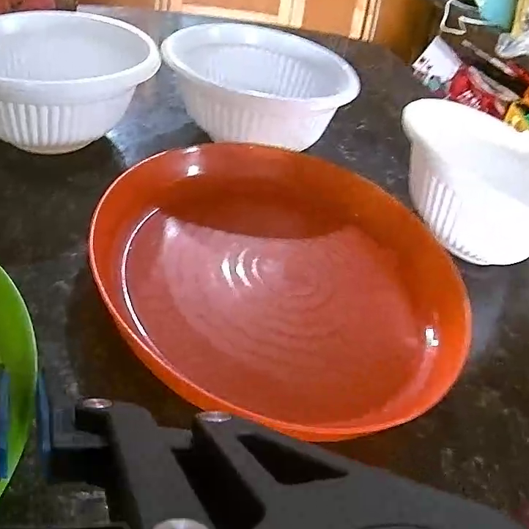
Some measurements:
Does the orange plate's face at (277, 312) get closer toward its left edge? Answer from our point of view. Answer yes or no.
Yes.
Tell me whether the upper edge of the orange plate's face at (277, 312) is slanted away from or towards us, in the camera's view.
Away.
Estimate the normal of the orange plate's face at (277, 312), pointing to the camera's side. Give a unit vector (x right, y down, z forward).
[0.27, -0.71, -0.65]
